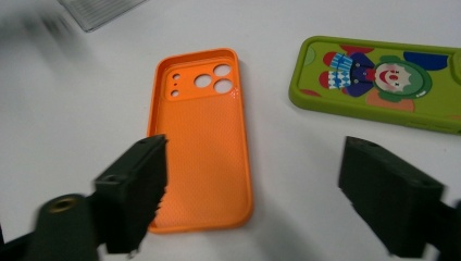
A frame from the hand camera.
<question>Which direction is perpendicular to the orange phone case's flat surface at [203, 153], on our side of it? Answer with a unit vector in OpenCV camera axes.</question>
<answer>[-0.16, -0.51, -0.84]</answer>
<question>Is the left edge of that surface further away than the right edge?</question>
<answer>Yes.</answer>
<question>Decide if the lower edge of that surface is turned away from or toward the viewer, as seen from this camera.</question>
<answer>Toward.</answer>
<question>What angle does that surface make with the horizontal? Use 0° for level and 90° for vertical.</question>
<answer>1 deg.</answer>
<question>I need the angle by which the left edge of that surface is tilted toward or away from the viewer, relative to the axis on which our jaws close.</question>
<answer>10 deg away.</answer>
